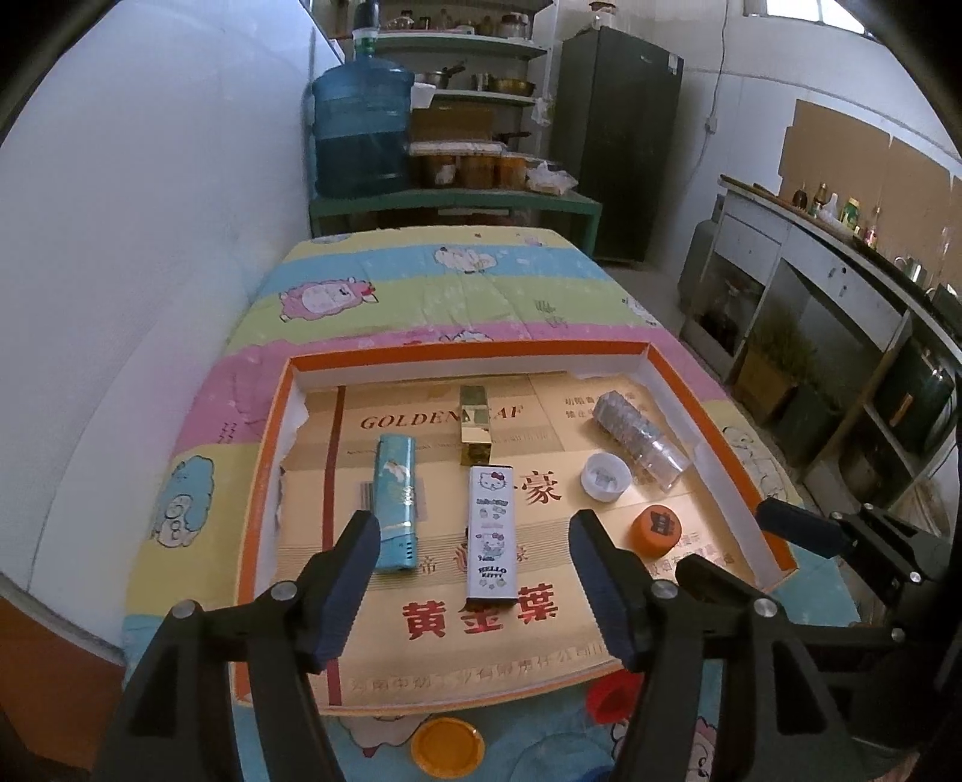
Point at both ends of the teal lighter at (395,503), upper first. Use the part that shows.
(392,433) and (401,572)
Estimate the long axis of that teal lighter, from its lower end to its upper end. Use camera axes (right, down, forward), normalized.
[-0.17, -0.71, 0.68]
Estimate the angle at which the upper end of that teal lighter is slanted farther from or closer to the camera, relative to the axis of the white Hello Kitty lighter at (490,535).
0 degrees.
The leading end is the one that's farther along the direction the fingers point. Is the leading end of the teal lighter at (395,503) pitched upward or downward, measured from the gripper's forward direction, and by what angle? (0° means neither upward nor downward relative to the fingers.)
Up by 35 degrees.
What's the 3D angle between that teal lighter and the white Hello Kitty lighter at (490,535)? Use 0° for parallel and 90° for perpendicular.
10 degrees.
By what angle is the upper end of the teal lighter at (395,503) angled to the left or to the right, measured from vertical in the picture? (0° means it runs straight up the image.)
Left by 3 degrees.
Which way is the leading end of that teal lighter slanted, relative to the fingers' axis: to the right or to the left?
Left.
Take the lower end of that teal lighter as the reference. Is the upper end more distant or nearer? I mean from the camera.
More distant.
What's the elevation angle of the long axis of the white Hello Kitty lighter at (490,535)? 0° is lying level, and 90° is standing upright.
4 degrees.
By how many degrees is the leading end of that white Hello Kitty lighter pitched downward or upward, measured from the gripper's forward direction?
Up by 34 degrees.
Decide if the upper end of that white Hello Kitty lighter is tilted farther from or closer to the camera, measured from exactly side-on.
Farther.
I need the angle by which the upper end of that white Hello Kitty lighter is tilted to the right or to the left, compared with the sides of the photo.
0 degrees.
